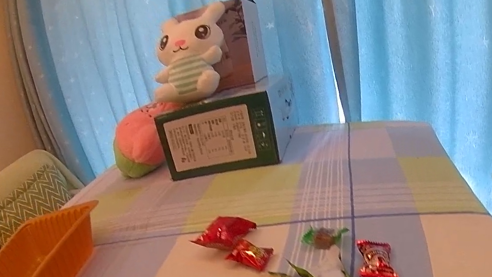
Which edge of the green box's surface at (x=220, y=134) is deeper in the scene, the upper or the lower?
Lower.
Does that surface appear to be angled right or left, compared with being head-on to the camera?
Left.
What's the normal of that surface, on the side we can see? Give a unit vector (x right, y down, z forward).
x=-0.25, y=0.27, z=-0.93
